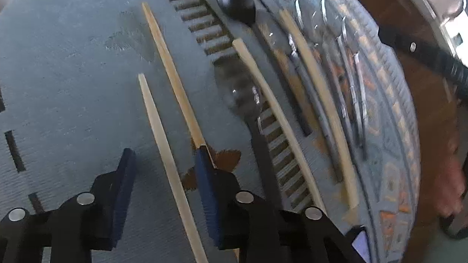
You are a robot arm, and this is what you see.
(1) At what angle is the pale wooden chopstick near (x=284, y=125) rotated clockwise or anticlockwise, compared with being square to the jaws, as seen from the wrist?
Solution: 30° anticlockwise
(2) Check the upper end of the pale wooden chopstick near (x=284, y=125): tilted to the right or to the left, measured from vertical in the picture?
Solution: left
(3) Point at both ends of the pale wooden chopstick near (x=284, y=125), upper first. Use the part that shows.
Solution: (x=235, y=39) and (x=323, y=215)
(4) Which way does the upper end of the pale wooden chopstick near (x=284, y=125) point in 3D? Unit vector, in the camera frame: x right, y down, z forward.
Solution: (-0.47, -0.88, -0.05)
